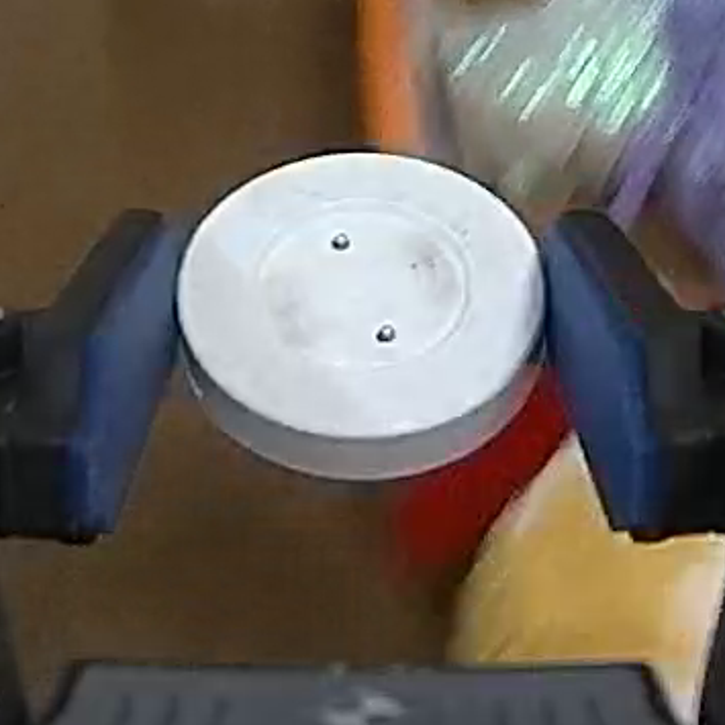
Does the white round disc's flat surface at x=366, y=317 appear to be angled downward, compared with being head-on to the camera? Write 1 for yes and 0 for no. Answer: 0
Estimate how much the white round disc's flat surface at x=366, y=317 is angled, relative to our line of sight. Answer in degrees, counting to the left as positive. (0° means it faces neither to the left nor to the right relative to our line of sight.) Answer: 1
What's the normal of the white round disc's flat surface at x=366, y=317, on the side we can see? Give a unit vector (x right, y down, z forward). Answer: x=-0.02, y=-0.54, z=-0.84
